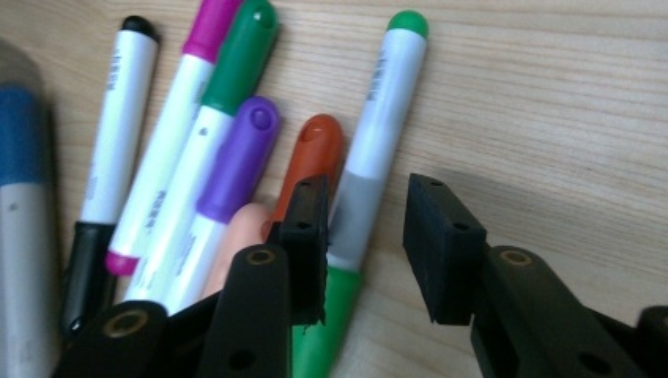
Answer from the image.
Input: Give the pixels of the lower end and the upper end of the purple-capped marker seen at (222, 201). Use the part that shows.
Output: (169, 313) and (270, 100)
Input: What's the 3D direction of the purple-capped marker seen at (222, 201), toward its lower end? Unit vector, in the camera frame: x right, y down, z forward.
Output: (-0.43, 0.90, -0.01)
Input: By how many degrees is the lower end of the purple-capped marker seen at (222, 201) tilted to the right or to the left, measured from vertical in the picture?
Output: To the left by 25 degrees.
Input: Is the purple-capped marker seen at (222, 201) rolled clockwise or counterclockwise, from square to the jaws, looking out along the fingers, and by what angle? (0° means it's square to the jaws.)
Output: Clockwise by 26 degrees.
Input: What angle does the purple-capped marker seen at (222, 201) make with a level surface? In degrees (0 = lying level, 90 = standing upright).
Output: 0 degrees.
